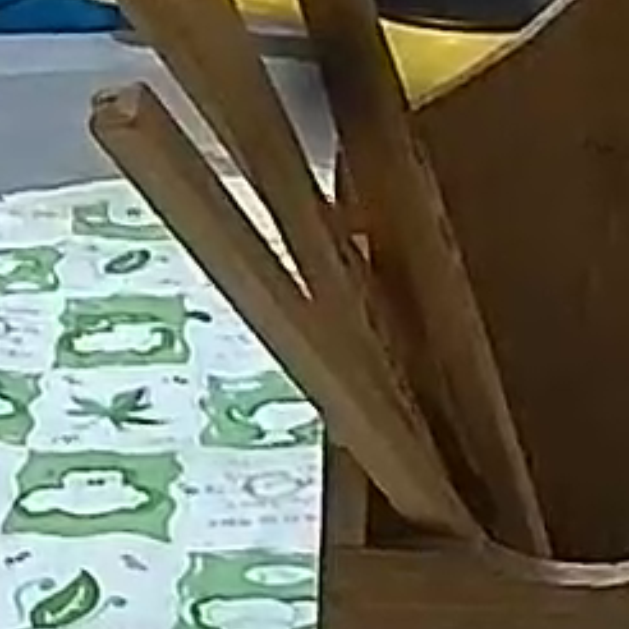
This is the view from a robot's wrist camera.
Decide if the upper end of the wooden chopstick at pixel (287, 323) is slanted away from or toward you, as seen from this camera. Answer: Toward me
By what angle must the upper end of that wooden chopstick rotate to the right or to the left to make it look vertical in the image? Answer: Turn it to the right by 39°
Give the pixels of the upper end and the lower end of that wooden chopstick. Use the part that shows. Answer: (102, 95) and (468, 553)
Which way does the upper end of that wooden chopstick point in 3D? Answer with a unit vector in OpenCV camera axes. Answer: x=-0.41, y=-0.53, z=-0.74
